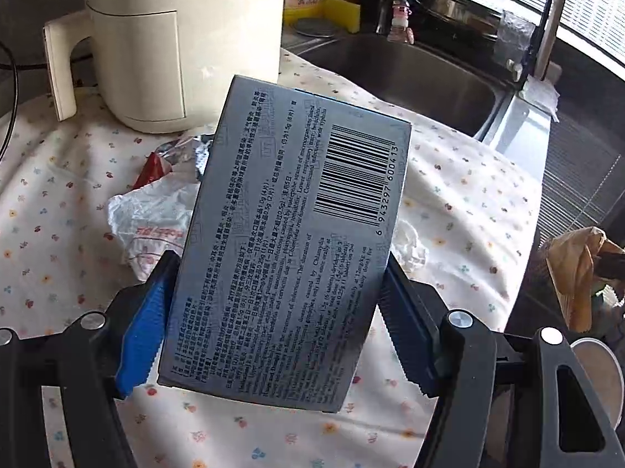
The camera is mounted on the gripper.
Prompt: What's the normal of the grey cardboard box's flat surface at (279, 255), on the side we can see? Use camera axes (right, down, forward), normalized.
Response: (0.16, 0.03, -0.99)

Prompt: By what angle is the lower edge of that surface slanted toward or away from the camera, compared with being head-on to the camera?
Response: 5° away

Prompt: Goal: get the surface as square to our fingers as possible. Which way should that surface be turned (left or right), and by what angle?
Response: Turn it 2° left

